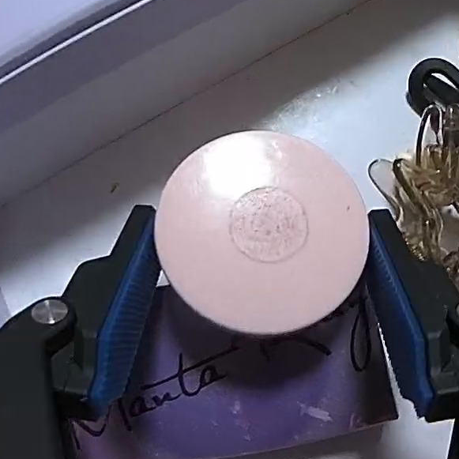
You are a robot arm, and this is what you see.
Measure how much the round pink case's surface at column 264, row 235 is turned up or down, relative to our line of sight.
Up by 11 deg.
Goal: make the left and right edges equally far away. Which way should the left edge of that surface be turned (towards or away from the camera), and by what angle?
Turn it away from the camera by 4 deg.
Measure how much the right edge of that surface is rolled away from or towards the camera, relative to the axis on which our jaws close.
Away by 3 deg.
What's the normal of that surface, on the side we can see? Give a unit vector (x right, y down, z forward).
x=0.01, y=-0.20, z=-0.98
